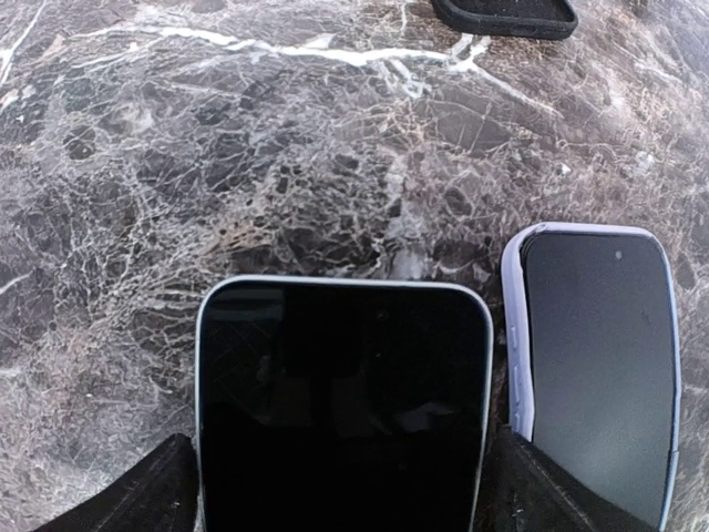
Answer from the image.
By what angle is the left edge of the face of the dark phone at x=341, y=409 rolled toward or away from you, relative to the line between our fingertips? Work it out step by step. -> Normal (right, down, forward): x=0.03, y=-0.11, z=-0.99
Line between the fingertips: x=1.00, y=-0.01, z=0.02
Result: 1° toward me
